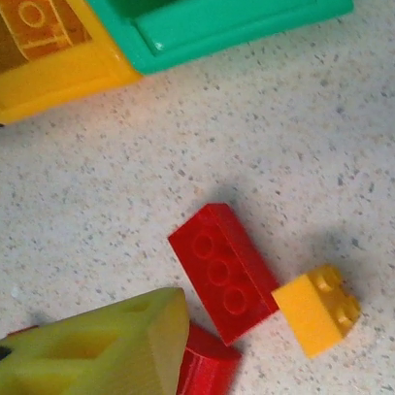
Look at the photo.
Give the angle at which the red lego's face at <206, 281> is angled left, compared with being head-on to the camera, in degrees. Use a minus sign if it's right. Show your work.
Normal (right, down, forward): [-0.56, -0.04, -0.83]
Result: 33
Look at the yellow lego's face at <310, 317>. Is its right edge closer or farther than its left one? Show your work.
Normal (right, down, forward): [-0.58, -0.02, -0.81]
Result: Closer
